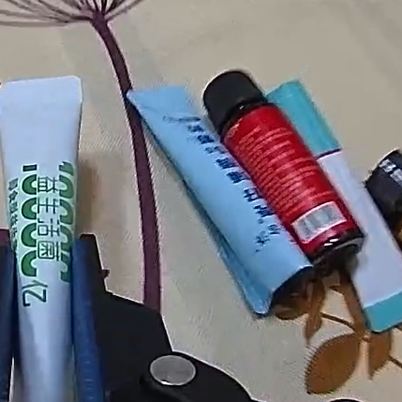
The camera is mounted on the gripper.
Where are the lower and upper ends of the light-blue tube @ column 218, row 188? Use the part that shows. column 288, row 298 and column 145, row 80
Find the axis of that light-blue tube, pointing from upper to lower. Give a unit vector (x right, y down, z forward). x=0.47, y=0.73, z=-0.49
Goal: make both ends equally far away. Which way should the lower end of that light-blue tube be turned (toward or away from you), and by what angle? turn it away from me by 31°
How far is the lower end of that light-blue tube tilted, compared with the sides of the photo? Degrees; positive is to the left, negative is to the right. -33
